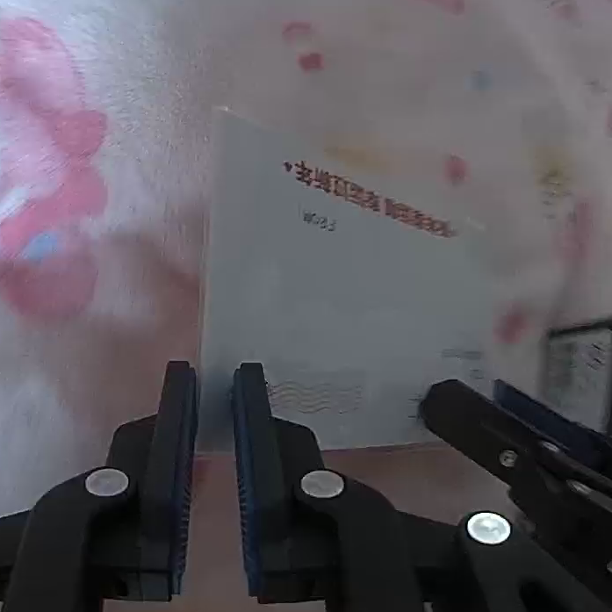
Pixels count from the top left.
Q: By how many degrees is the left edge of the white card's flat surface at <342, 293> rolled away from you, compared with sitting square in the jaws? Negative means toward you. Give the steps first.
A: Normal (right, down, forward): (0.64, -0.06, -0.77)
Line between the fingertips: (0.98, -0.01, 0.19)
Result: -29
